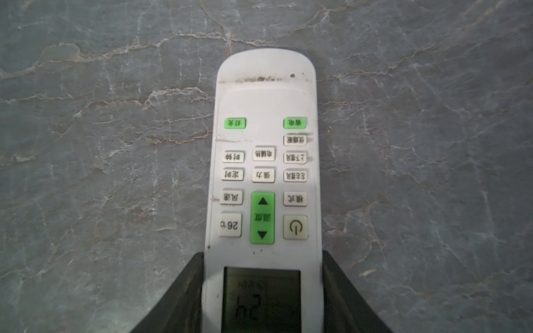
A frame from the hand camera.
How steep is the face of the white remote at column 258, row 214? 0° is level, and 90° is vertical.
0 degrees
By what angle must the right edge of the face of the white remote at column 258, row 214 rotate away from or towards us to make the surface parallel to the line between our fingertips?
turn it away from us by 4 degrees
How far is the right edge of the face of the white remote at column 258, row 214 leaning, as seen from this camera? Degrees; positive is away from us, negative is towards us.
-4
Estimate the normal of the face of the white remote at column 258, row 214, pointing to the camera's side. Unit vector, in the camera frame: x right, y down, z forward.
(-0.03, -0.17, -0.98)
